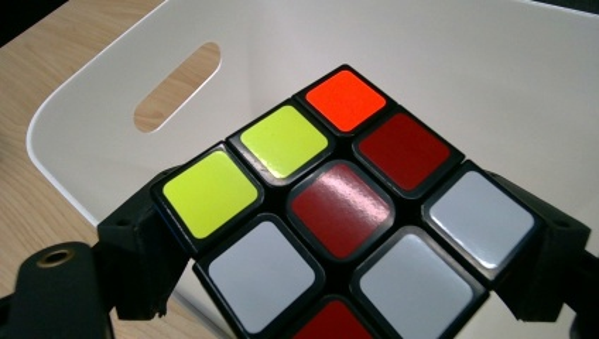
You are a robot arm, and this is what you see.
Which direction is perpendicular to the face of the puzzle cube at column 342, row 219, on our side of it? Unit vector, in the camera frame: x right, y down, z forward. [0.00, -0.45, -0.89]
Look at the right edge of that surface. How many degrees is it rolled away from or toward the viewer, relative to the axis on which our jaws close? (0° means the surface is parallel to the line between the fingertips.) 0°
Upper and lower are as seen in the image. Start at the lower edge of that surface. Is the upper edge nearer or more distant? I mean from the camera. more distant
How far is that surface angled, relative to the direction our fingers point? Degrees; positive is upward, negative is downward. 45
